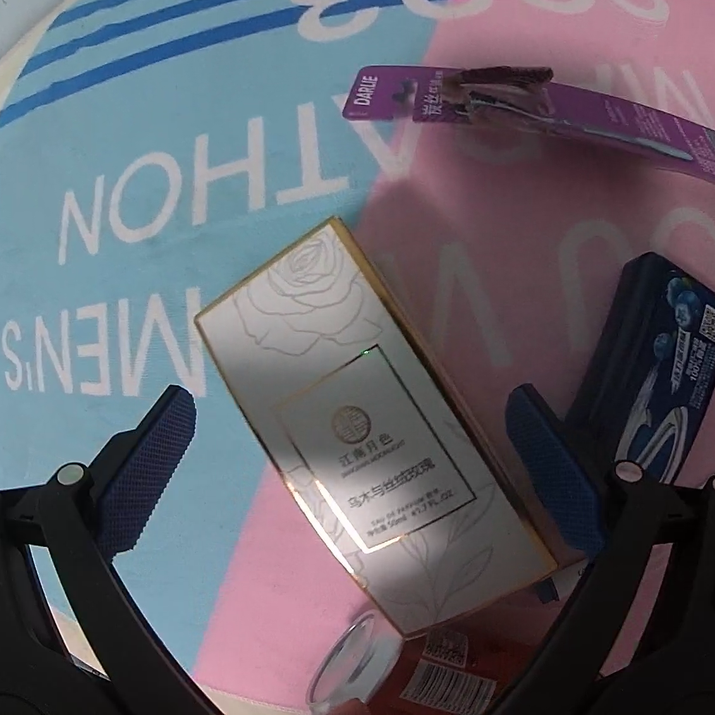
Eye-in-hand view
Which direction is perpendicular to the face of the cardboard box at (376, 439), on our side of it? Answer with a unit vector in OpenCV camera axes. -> [-0.21, 0.04, -0.98]
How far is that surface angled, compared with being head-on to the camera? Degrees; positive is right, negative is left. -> -10
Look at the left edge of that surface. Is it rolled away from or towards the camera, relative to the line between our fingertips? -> Away
